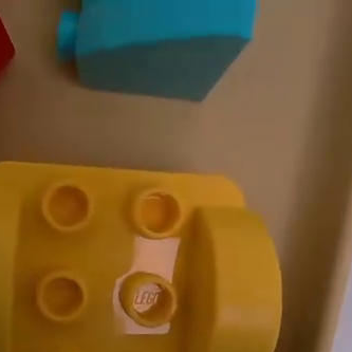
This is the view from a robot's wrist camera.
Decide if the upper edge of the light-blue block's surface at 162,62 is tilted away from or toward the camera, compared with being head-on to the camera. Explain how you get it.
Normal (right, down, forward): x=-0.10, y=0.97, z=-0.23
Result: toward the camera
